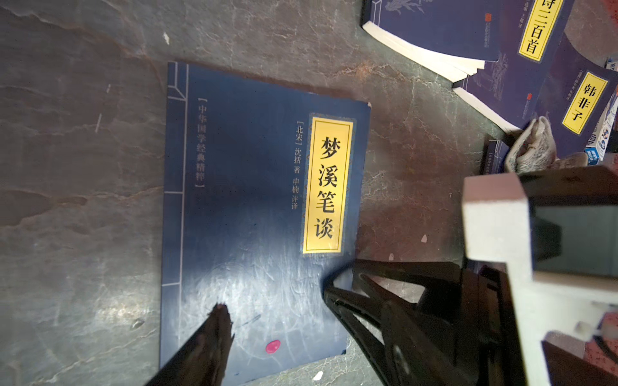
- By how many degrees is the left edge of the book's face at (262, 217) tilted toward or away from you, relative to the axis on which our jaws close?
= Toward me by 23°.
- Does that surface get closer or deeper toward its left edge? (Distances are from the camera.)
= Closer.
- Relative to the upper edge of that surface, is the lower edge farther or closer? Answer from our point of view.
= Farther.
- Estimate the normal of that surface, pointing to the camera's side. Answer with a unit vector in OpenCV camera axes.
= [0.39, 0.09, -0.91]
